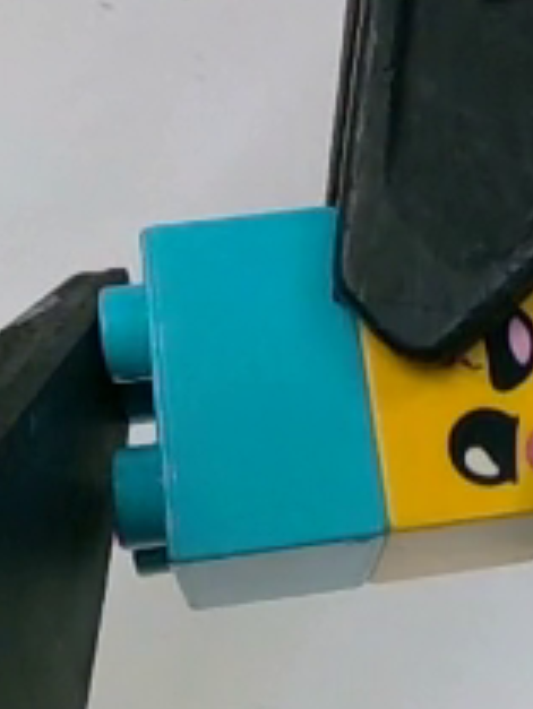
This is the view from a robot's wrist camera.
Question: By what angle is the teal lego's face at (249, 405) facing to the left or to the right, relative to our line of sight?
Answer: Left by 2 degrees.

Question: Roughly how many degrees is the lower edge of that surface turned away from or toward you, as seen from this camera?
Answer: Toward by 17 degrees.

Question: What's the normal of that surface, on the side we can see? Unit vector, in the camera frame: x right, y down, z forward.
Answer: (-0.02, -0.33, -0.94)

